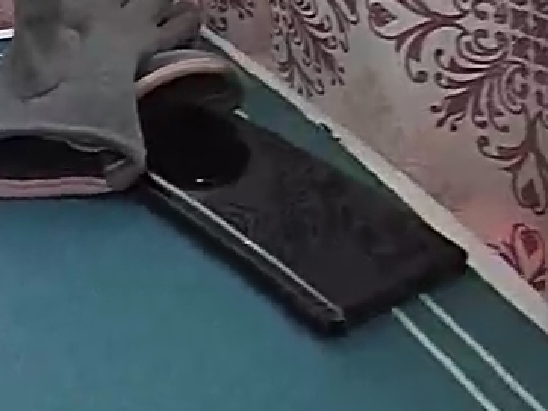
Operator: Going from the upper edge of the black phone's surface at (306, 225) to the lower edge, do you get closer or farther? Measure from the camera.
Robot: Closer
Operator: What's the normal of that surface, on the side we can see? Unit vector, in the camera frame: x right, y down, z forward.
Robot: [0.02, -0.86, -0.50]
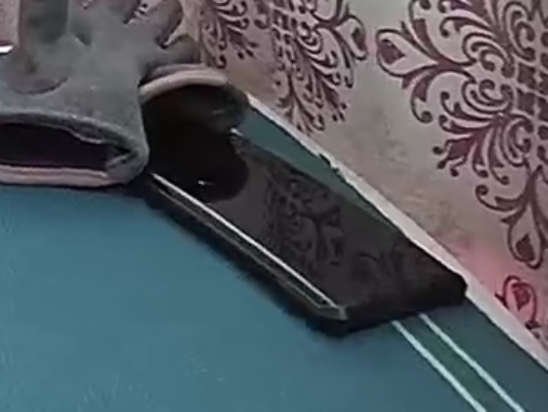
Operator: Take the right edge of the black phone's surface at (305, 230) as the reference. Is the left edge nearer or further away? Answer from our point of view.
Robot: Nearer
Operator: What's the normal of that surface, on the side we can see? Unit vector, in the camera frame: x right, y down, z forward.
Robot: [0.13, -0.90, -0.42]
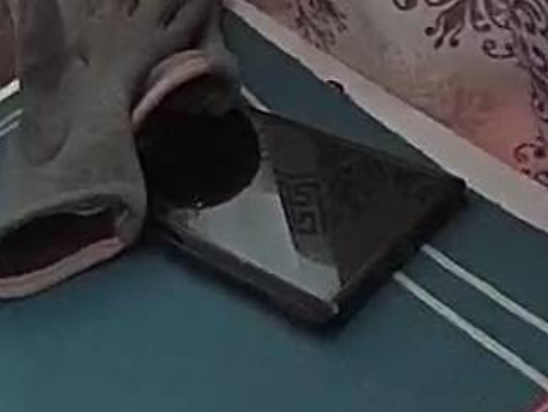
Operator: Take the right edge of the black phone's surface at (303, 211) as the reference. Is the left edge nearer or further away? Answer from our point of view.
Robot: Further away
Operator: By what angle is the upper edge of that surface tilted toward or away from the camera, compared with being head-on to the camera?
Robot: 55° away from the camera
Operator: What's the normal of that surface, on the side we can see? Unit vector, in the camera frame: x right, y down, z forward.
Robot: [-0.32, -0.78, -0.53]
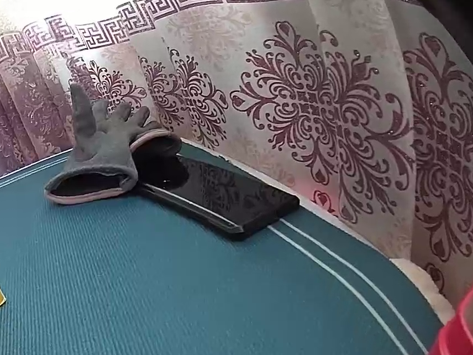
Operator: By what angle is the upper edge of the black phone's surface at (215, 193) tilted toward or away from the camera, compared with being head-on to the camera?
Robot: 64° away from the camera
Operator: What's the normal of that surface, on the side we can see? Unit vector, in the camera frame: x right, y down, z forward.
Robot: [-0.04, -0.92, -0.40]
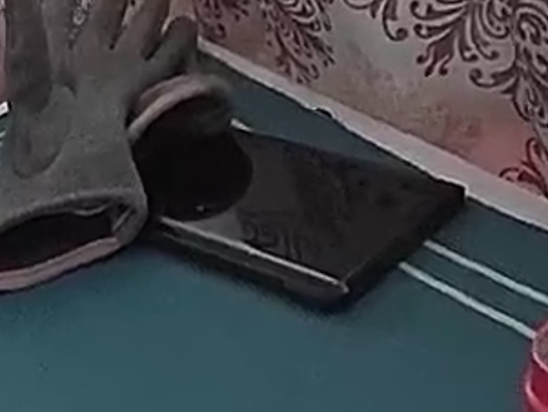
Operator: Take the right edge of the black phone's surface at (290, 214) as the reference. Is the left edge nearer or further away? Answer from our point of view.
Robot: Further away
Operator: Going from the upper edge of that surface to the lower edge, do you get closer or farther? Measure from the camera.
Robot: Closer
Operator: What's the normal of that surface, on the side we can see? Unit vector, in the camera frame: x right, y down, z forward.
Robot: [-0.23, -0.84, -0.48]
